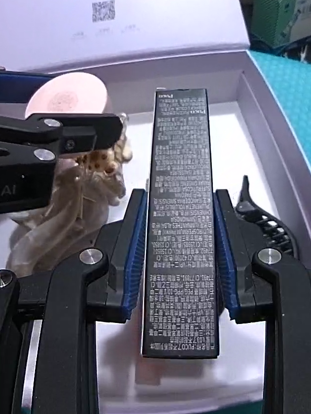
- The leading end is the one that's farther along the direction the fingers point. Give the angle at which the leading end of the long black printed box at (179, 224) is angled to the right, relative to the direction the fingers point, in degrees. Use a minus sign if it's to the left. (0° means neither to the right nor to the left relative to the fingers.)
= 1
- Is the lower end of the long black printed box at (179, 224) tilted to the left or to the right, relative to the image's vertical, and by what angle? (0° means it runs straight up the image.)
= left by 1°
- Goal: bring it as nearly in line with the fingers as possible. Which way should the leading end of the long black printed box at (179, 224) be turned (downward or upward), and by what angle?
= turn it down by 36°
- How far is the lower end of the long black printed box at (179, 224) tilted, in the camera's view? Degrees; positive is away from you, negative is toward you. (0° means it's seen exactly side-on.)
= -23
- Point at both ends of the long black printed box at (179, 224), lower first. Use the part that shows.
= (177, 358) and (182, 89)
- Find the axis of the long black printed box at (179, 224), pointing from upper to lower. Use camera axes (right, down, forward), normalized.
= [-0.06, 0.93, -0.37]
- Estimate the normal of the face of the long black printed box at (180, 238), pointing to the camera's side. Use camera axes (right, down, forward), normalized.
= [-0.13, -0.38, -0.92]
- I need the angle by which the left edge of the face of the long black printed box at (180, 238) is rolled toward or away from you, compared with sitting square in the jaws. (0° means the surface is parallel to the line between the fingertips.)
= away by 3°
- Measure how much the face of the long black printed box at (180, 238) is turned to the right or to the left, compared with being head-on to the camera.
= left by 3°
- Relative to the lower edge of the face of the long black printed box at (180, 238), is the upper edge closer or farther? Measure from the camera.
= farther
